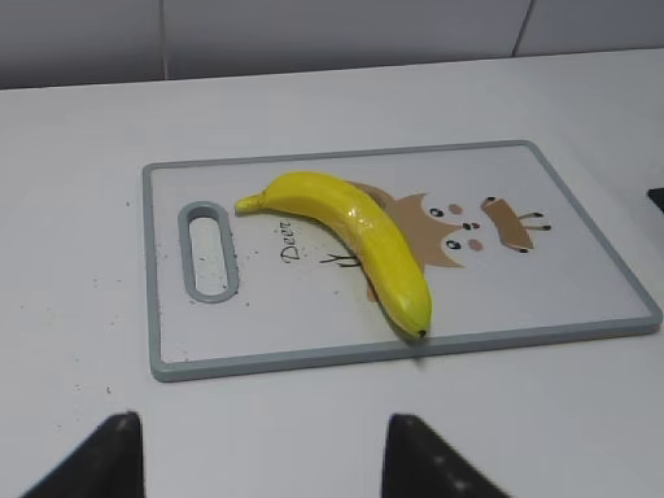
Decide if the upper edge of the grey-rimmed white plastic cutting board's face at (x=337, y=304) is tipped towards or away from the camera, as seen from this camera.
away from the camera
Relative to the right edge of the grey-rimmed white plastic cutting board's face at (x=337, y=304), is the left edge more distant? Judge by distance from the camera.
no
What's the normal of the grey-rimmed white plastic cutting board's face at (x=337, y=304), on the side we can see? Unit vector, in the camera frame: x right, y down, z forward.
x=0.11, y=-0.71, z=-0.69
